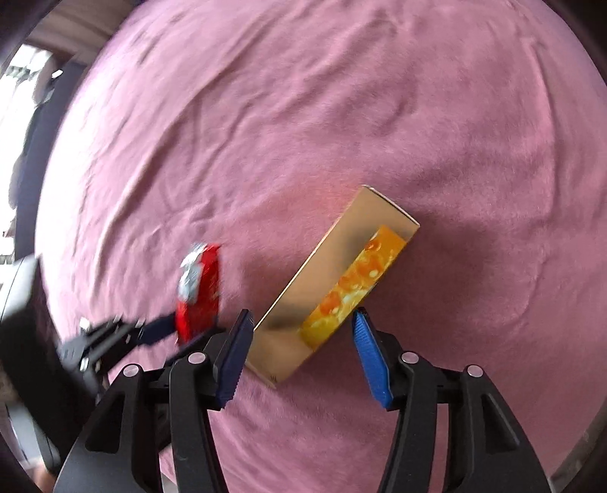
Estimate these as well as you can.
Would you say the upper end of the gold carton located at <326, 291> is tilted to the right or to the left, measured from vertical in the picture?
Right.
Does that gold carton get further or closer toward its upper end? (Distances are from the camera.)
Closer.
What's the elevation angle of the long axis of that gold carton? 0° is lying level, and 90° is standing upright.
1°.
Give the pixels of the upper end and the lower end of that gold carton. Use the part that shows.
<394, 202> and <253, 375>
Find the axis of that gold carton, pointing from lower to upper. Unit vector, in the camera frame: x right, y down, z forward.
x=0.58, y=-0.79, z=-0.18
